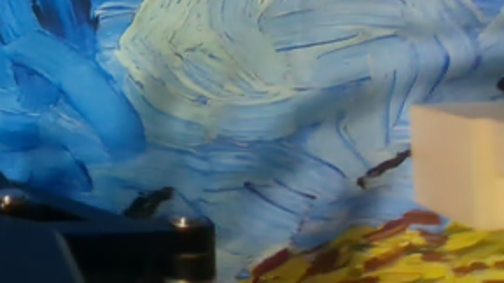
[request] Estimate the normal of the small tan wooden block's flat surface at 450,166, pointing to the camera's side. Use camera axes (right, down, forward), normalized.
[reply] x=-0.92, y=0.04, z=-0.39
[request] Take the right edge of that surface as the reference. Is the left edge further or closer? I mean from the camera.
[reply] Further
